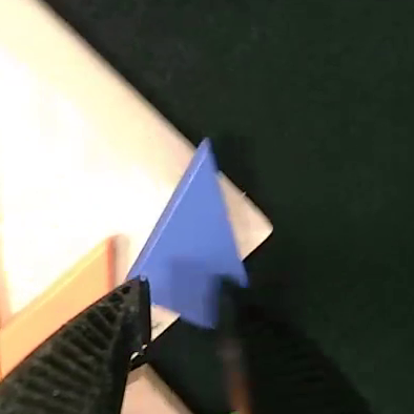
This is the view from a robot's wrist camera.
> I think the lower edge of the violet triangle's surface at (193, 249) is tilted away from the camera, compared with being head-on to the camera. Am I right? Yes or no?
Yes.
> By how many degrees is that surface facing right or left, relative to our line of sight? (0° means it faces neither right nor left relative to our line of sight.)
Right by 3°.
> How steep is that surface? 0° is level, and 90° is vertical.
1°.
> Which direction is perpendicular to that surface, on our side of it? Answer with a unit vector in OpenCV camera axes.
x=0.08, y=0.32, z=-0.94
